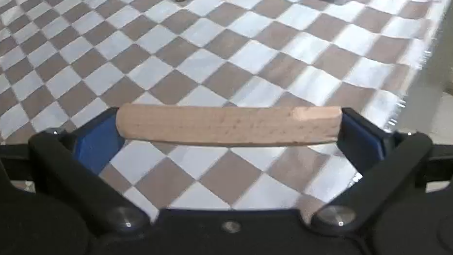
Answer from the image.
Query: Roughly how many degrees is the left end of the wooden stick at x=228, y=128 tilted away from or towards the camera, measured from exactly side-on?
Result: Away by 2 degrees
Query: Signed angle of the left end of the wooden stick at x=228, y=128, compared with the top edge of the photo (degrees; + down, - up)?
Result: -1
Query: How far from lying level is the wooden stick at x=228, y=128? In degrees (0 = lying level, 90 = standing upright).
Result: 7 degrees
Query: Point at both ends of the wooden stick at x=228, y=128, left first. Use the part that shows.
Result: x=116, y=124 and x=341, y=126
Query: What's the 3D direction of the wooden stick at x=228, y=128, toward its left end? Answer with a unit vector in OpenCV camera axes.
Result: (-1.00, -0.01, 0.03)
